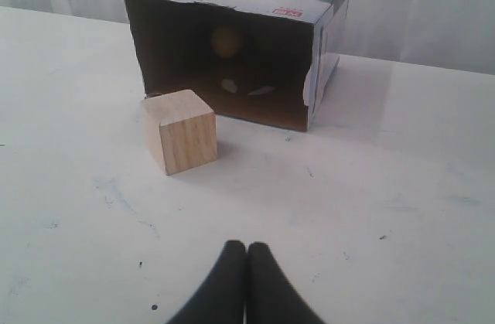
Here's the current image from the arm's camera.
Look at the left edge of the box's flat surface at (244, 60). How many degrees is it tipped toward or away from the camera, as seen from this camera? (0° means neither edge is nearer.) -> away from the camera by 28 deg
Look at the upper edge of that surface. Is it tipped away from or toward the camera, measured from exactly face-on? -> toward the camera
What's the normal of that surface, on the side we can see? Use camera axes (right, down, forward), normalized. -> x=-0.42, y=0.58, z=-0.70
